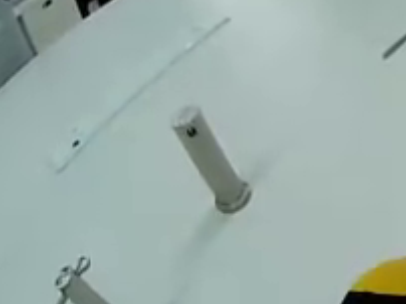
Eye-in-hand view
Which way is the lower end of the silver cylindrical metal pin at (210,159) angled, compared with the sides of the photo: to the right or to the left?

right

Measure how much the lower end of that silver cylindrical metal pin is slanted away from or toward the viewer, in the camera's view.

32 degrees away

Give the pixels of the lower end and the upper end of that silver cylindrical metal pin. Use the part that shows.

(240,208) and (182,109)

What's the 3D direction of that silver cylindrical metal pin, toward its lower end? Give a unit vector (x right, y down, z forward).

(0.45, 0.73, 0.51)

